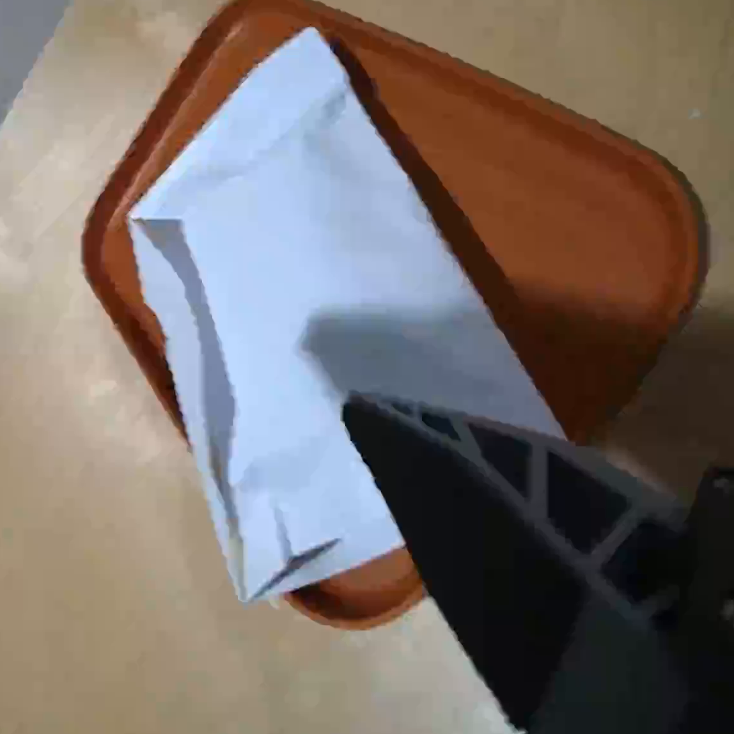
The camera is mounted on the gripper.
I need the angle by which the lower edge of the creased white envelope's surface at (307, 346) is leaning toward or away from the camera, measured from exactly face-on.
10 deg toward
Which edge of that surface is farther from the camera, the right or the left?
Left
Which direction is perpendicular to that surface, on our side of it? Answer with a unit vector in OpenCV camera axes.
x=-0.39, y=-0.13, z=-0.91
